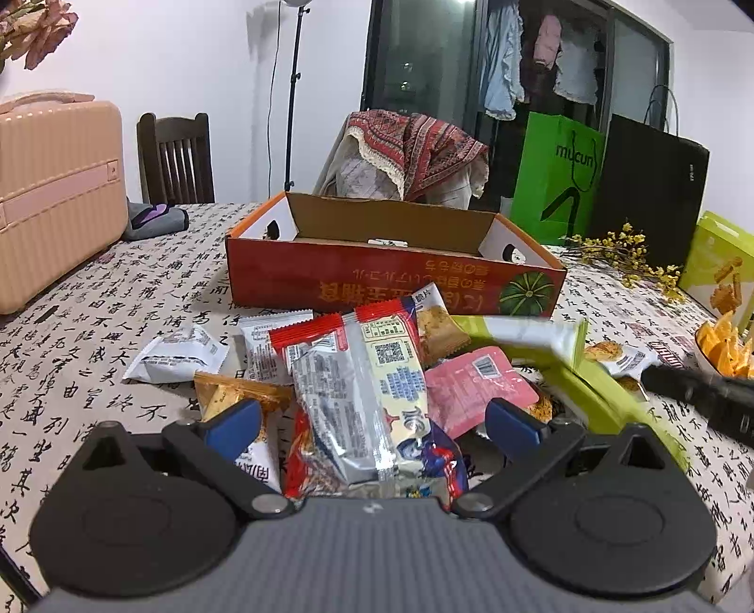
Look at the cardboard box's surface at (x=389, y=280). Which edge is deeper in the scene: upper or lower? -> the lower edge
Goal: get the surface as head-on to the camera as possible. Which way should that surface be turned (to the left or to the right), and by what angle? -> turn it 3° to the left
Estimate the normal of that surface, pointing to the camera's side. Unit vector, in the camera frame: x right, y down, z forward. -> x=0.01, y=0.52, z=-0.86
